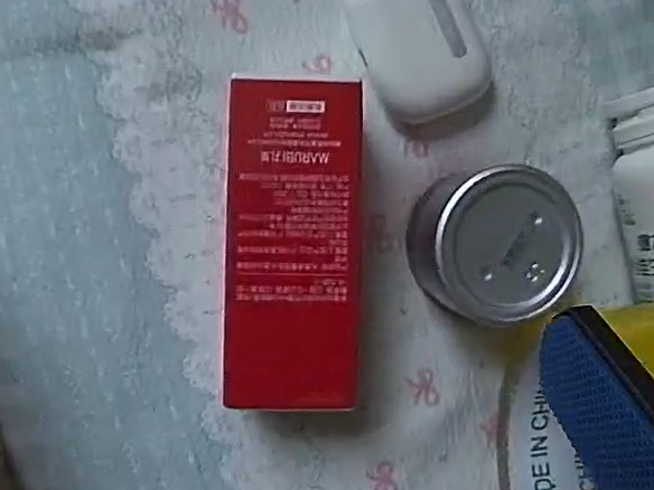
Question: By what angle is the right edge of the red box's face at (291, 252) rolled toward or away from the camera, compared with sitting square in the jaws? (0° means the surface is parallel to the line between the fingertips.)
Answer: 0°

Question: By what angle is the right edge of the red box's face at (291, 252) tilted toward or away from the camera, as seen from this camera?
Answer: Away from the camera by 4°

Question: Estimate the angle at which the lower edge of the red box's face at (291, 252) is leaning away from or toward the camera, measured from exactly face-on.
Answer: Away from the camera by 3°

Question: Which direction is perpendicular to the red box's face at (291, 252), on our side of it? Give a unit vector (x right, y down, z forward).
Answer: (0.12, 0.04, -0.99)

